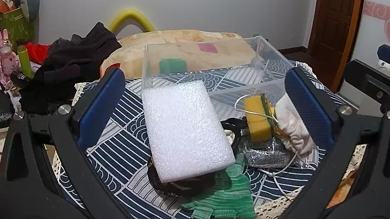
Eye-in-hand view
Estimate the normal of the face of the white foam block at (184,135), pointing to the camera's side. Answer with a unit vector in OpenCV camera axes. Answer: (0.02, -0.46, -0.89)
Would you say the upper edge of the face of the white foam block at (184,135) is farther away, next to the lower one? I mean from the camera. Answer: yes
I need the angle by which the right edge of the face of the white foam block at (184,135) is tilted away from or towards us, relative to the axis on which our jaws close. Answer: 3 deg away
